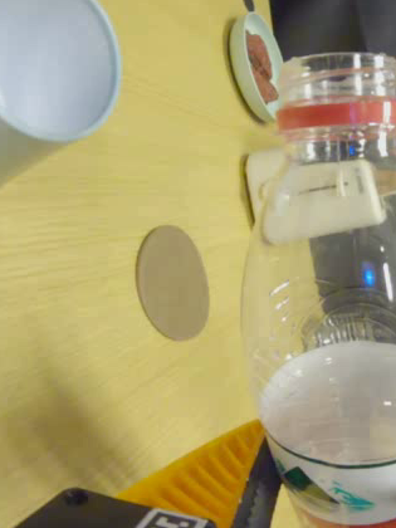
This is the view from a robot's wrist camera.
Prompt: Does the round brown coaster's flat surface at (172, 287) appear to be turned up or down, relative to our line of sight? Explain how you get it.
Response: Normal (right, down, forward): [0.82, -0.20, -0.54]
Result: up

